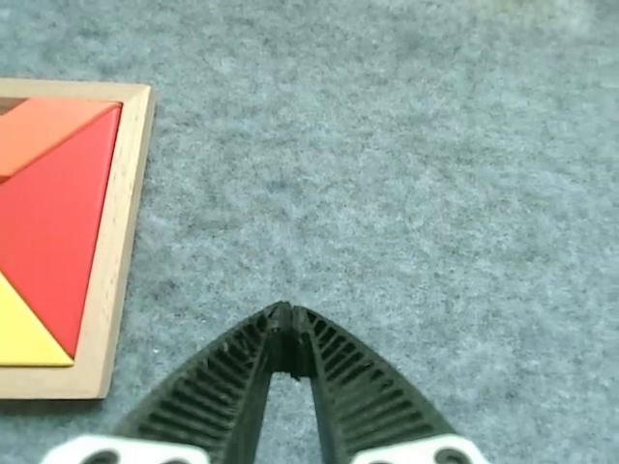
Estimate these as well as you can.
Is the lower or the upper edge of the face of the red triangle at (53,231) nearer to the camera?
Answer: Lower
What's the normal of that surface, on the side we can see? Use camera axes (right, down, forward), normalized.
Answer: [0.06, -0.35, -0.94]
